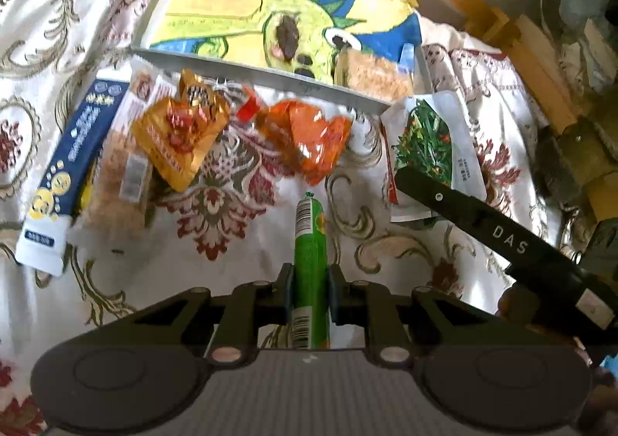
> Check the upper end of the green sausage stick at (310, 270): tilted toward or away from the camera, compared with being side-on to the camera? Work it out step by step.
Ends: upper (311, 191); lower (309, 348)
Axis, lower to upper (right, down, forward): x=0.02, y=-0.79, z=0.61
Result: Away.
